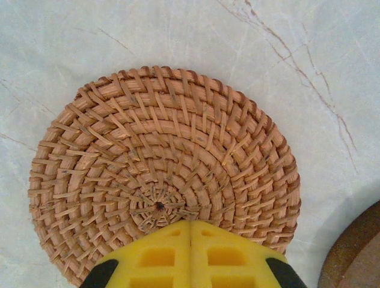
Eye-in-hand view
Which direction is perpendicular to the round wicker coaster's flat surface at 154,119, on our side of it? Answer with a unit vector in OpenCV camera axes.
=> x=0.01, y=0.22, z=-0.98
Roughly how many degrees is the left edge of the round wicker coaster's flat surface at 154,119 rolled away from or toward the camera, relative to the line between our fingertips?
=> 0 deg
